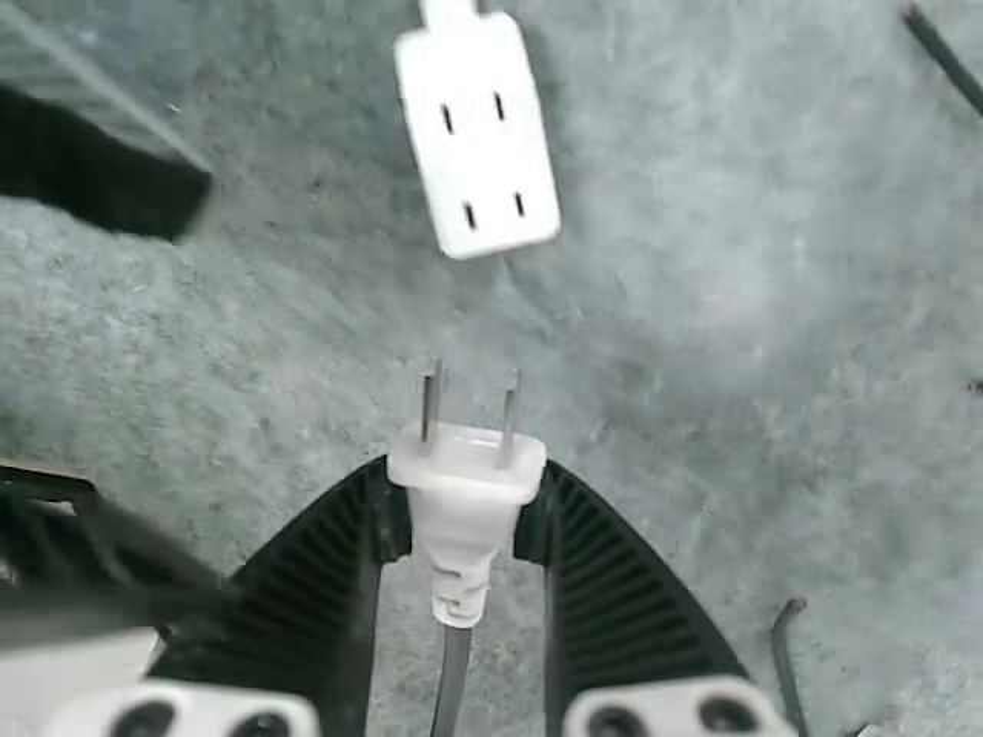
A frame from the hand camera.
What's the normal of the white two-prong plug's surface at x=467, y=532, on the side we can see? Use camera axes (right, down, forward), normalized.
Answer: [-0.03, 0.41, -0.91]
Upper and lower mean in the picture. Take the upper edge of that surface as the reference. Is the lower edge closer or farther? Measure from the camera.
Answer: Farther
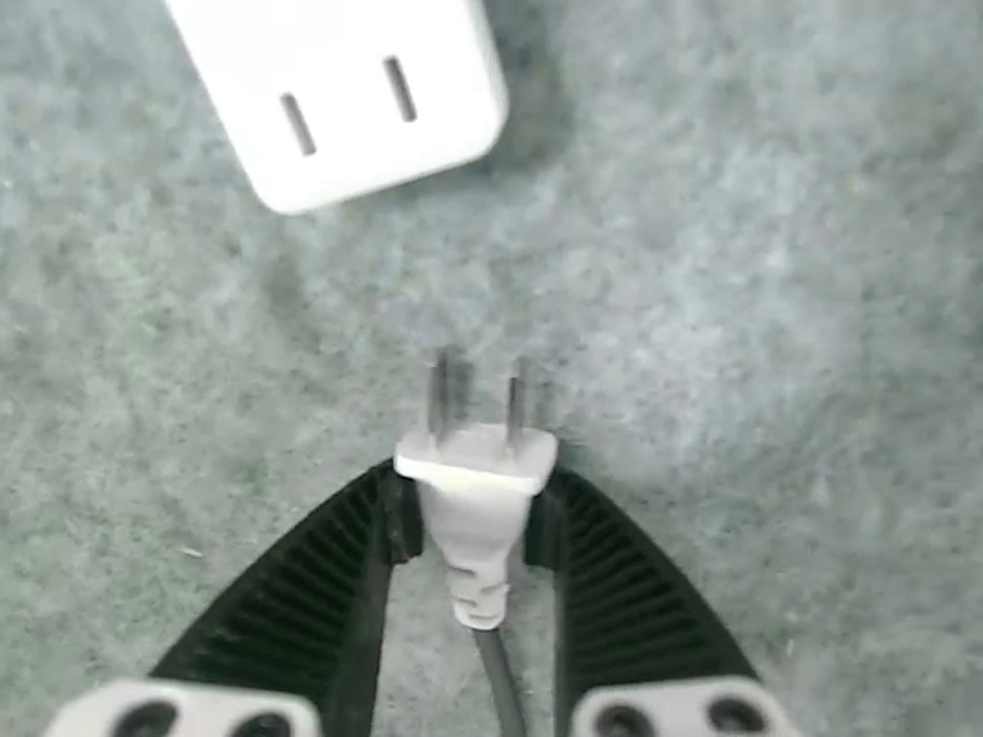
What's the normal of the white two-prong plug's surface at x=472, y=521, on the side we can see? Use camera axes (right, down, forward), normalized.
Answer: [-0.18, 0.52, -0.83]
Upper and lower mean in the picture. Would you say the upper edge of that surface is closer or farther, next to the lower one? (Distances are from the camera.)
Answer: Closer
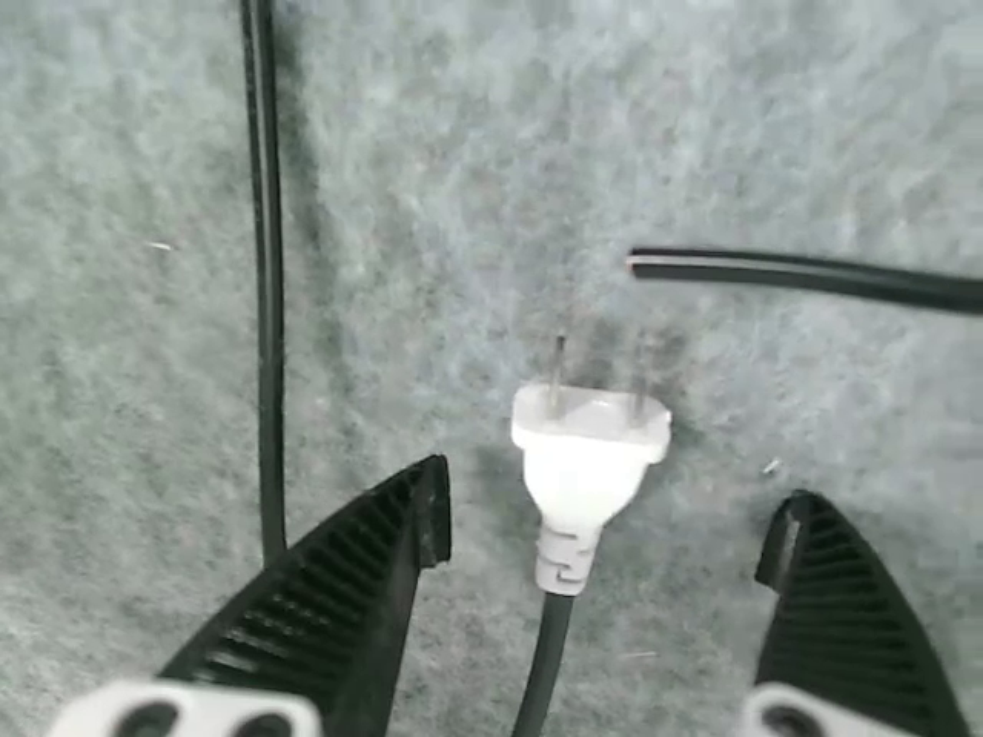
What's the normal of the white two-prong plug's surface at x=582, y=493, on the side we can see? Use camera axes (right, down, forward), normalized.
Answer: [-0.21, 0.41, -0.89]
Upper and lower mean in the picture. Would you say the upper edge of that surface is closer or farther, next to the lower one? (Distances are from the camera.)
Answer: Closer
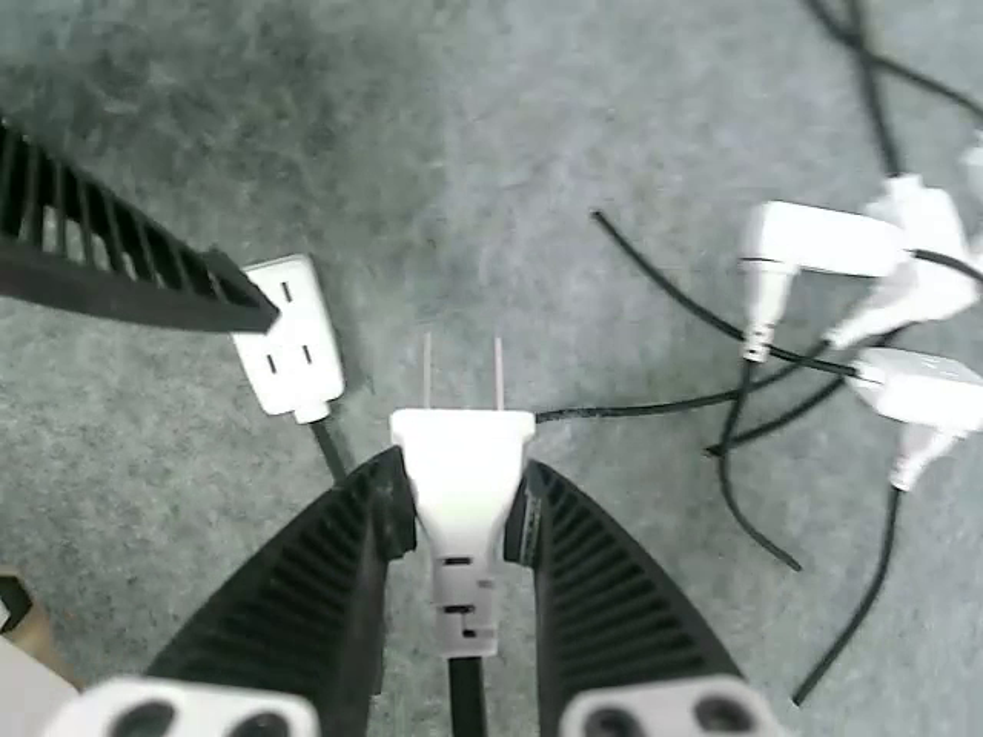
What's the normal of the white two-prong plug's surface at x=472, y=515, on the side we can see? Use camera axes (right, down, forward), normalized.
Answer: [-0.01, 0.00, -1.00]
